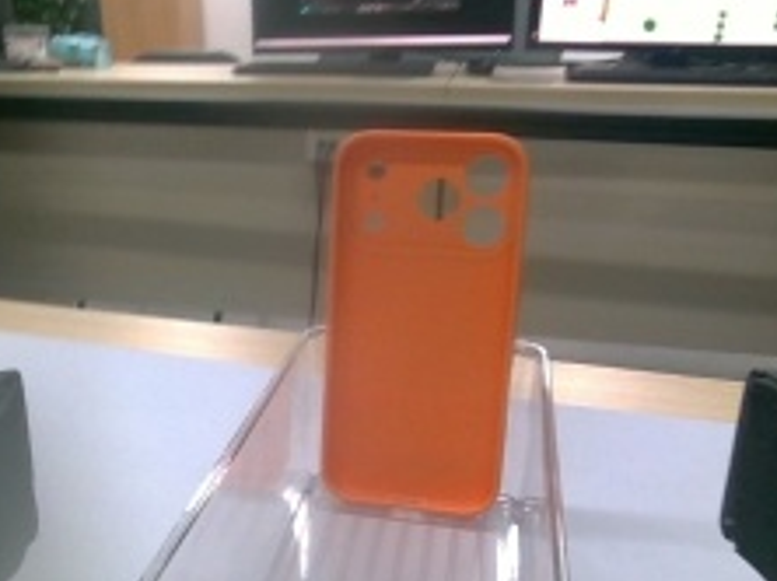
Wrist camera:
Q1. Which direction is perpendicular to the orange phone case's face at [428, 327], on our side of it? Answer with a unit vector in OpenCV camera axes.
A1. (-0.13, 0.07, -0.99)

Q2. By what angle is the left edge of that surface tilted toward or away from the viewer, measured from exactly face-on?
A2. 5° away.

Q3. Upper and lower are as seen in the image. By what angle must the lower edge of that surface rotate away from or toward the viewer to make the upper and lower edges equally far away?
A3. Turn it 7° toward the viewer.

